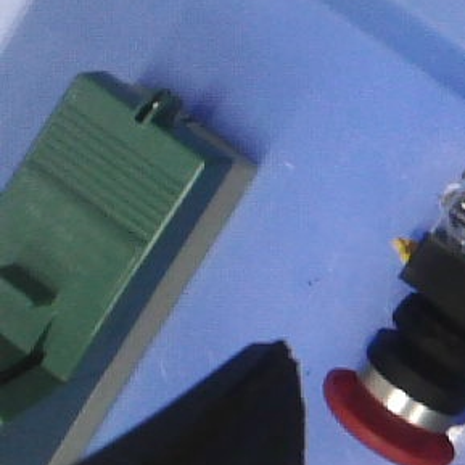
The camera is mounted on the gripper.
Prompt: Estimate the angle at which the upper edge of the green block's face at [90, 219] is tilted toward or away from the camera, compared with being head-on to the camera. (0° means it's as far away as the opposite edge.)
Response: 0 degrees

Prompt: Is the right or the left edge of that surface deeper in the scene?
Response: left

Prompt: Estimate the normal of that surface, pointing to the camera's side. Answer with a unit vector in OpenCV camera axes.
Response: [-0.47, 0.01, -0.88]

